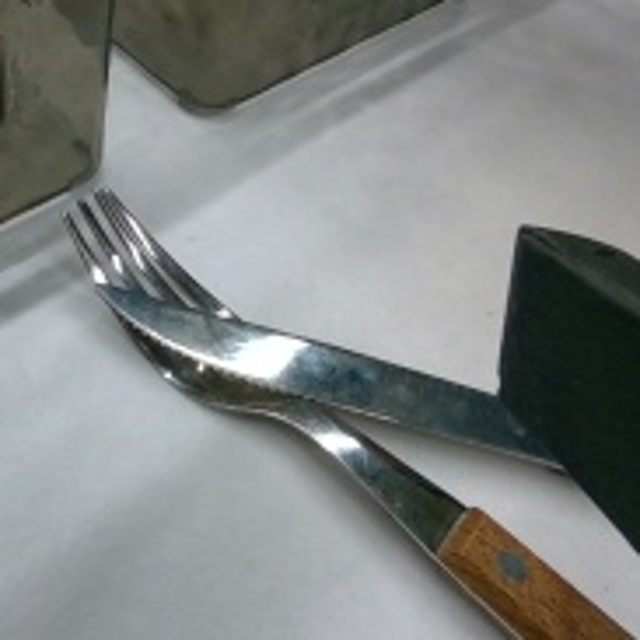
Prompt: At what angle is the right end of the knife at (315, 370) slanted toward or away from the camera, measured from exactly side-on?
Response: 8° away

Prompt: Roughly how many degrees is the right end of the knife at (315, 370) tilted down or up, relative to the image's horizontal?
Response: 17° down

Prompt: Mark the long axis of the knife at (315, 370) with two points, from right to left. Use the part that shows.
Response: (566, 447) and (94, 303)

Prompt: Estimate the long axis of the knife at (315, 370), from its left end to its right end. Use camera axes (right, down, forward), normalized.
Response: [0.95, 0.28, 0.11]

